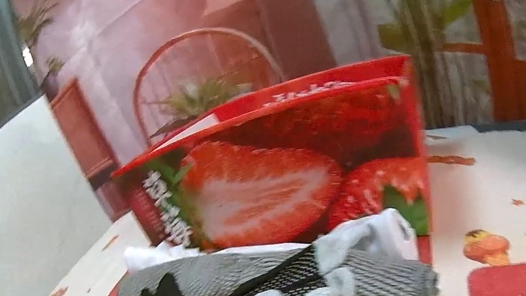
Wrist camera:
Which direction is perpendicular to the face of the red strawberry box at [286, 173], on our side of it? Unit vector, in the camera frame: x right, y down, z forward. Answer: [-0.39, 0.36, -0.85]
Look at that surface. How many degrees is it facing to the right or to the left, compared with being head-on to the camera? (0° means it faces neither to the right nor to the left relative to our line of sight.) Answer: 22° to the left
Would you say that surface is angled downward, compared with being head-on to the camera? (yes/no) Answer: yes
